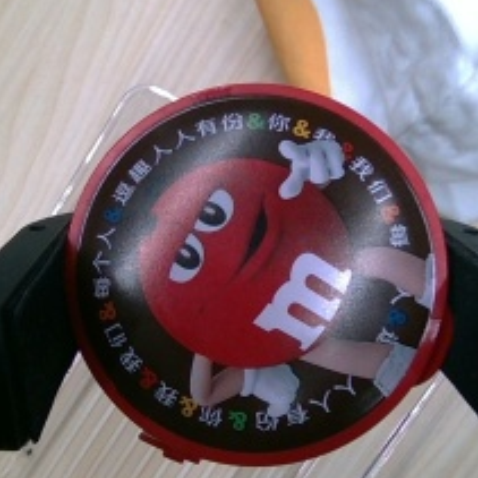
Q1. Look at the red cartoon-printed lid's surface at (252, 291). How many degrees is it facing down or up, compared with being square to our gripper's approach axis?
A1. Up by 18°.

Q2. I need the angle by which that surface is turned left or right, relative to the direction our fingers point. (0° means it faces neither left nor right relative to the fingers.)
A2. Left by 7°.

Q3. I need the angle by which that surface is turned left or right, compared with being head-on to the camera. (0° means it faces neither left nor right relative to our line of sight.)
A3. Left by 3°.

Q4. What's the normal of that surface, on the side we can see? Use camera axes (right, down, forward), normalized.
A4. (-0.07, -0.02, -1.00)

